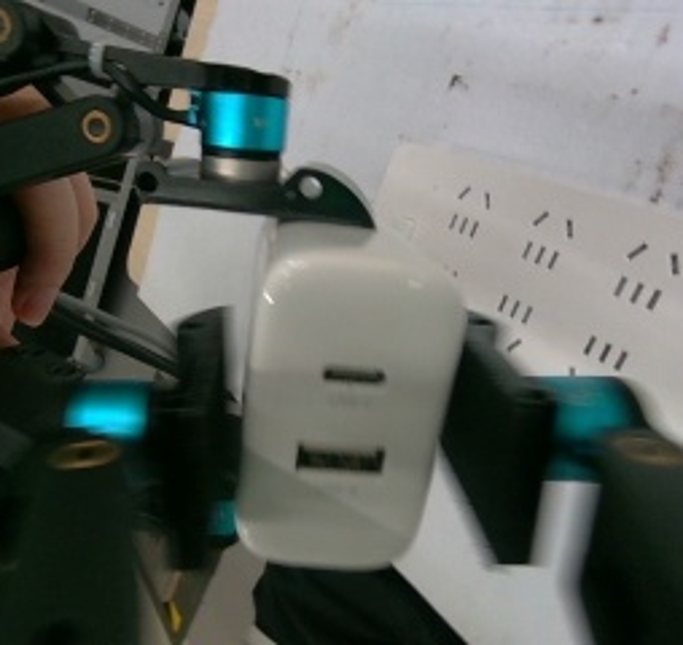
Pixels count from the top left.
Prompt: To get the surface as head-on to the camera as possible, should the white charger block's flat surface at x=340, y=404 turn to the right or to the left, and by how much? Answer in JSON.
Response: {"turn": "left", "degrees": 8}

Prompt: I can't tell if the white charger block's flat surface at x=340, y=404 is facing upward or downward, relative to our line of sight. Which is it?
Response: Down

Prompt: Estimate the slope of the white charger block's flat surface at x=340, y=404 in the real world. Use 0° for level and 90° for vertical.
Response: 56 degrees

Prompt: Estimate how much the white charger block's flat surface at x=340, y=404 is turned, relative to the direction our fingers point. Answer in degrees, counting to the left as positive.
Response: -1

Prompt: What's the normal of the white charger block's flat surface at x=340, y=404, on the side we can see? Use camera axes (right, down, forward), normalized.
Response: (0.13, 0.28, -0.95)

